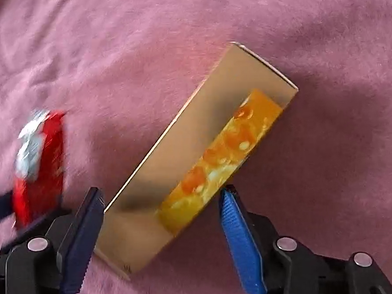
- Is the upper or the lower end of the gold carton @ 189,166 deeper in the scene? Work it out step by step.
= Ends: upper 268,62; lower 103,264
Axis, lower to upper (right, down, forward): (0.61, -0.77, -0.20)
Result: lower
